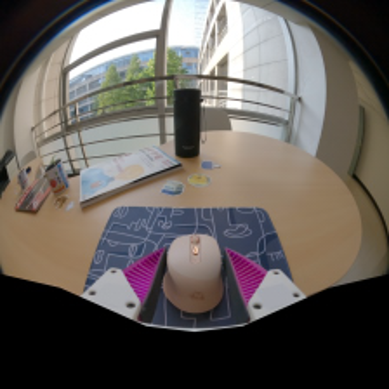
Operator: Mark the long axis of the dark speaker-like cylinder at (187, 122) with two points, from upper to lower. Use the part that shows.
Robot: (186, 89) and (188, 157)
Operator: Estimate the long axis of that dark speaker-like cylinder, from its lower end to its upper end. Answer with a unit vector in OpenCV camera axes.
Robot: [-0.01, -0.80, -0.60]
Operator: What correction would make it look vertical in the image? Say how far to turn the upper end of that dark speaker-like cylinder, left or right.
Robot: Turn it 2 degrees right.
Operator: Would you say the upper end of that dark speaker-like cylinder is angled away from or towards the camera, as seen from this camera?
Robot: Towards the camera.
